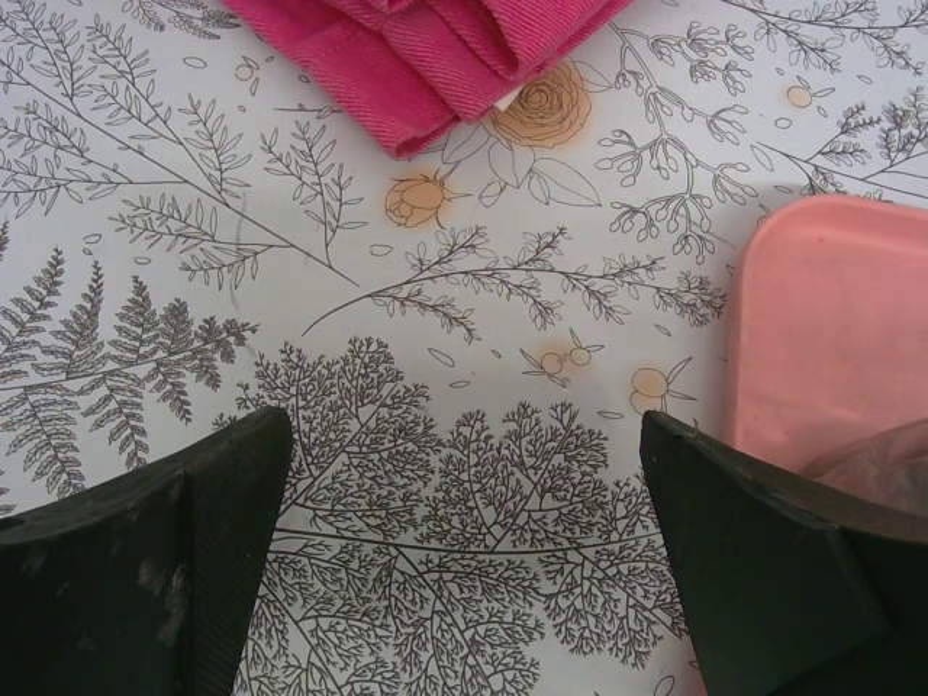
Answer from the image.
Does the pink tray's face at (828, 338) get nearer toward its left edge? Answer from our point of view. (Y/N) Y
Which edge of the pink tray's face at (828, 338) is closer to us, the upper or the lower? lower
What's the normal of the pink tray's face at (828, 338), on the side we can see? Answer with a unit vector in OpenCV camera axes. x=0.09, y=-0.23, z=-0.97
